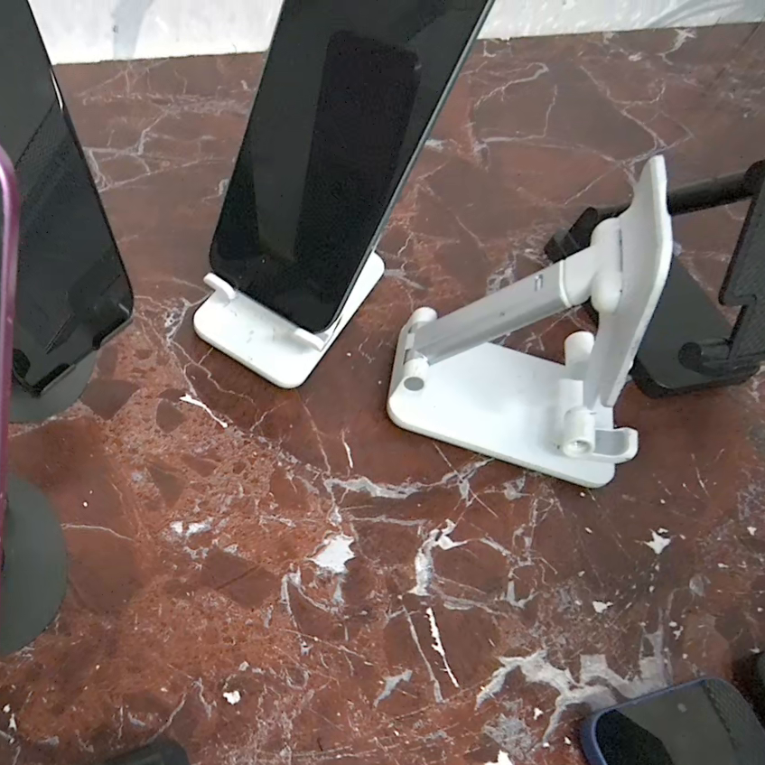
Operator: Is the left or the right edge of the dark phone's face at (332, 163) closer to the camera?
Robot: right
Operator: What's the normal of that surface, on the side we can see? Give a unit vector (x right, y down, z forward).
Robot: [-0.26, 0.35, -0.90]
